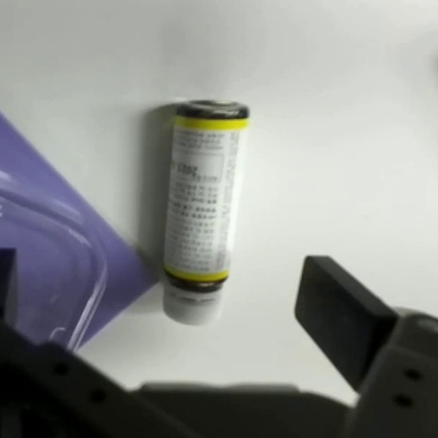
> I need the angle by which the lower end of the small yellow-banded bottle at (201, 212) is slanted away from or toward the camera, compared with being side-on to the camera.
19° away.
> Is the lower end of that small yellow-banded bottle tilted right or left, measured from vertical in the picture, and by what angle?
5° left.
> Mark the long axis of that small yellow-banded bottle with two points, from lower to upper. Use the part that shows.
(192, 324) and (210, 100)
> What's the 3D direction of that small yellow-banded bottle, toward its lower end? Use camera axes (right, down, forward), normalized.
(-0.09, 0.94, 0.32)
